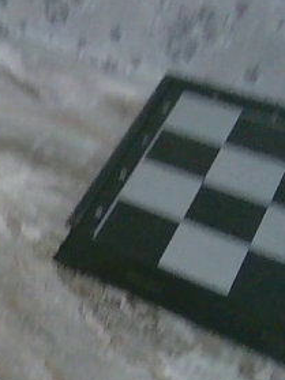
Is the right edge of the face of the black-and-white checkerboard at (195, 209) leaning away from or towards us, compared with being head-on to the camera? Away.
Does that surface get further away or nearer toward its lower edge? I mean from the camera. Nearer.
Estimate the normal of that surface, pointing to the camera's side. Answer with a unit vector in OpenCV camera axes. x=0.28, y=-0.68, z=-0.68
